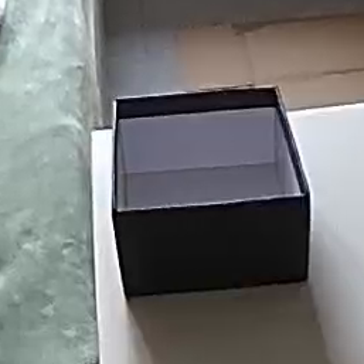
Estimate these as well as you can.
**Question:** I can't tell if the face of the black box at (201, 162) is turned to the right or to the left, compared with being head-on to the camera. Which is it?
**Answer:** To the left

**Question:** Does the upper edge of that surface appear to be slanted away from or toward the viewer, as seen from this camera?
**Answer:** Away from the viewer

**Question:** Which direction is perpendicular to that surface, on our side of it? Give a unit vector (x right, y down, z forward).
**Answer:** [-0.12, -0.85, -0.51]

